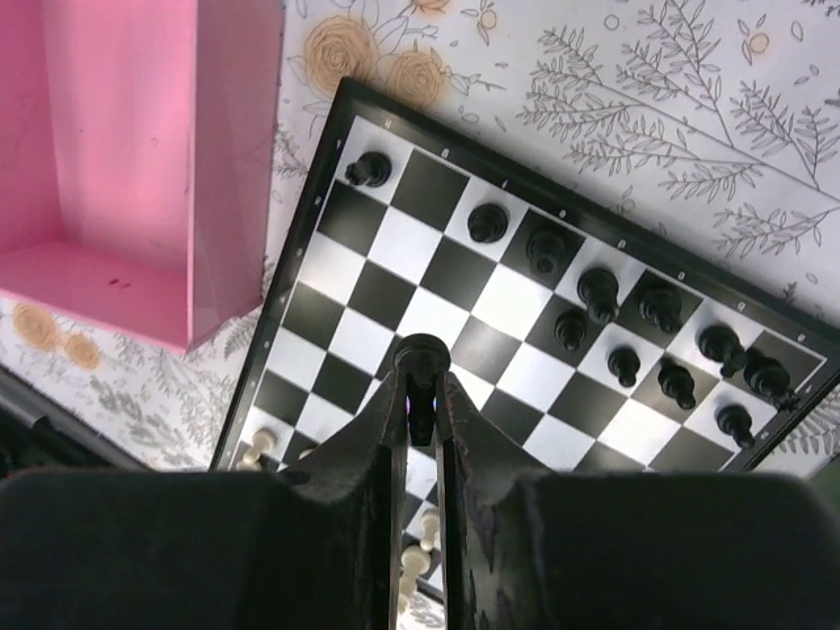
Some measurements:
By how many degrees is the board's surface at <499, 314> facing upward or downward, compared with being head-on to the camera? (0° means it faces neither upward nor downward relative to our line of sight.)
Down by 20°
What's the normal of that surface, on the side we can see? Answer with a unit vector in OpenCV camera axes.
x=-0.24, y=0.35, z=-0.91
